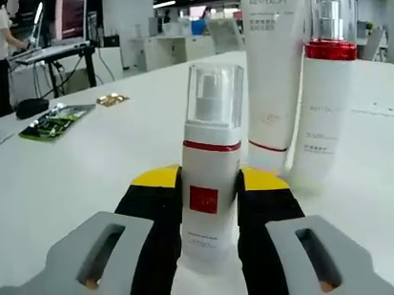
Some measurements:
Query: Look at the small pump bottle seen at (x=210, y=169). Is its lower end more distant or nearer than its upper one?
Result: More distant
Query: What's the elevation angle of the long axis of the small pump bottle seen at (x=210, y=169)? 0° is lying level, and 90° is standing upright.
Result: 71 degrees
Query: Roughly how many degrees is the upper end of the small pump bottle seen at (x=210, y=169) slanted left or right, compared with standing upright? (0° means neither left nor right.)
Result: Right by 7 degrees
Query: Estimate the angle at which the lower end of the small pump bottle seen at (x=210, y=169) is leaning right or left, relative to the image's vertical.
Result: Left by 3 degrees
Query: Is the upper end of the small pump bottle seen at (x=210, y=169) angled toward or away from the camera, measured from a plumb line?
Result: Away
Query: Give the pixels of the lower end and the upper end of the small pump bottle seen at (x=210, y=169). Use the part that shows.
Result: (x=204, y=271) and (x=216, y=64)
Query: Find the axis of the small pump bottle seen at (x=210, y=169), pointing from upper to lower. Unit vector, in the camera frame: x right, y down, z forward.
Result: x=-0.04, y=0.96, z=0.29
